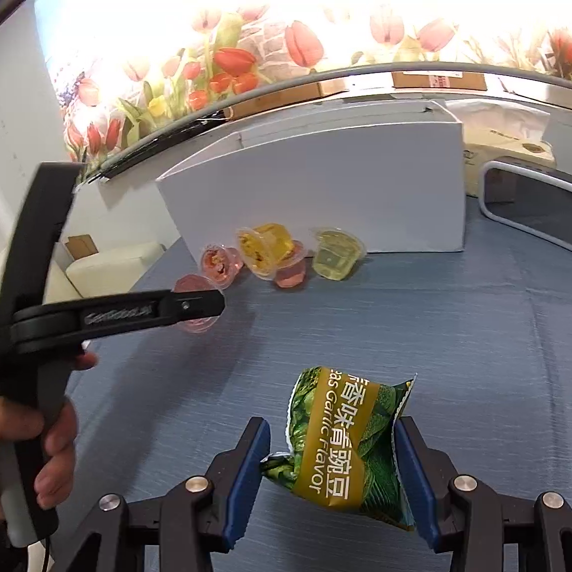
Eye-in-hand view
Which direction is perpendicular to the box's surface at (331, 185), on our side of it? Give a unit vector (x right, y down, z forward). (-0.27, 0.64, -0.72)
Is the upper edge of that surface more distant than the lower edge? No
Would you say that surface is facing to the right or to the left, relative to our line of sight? Left
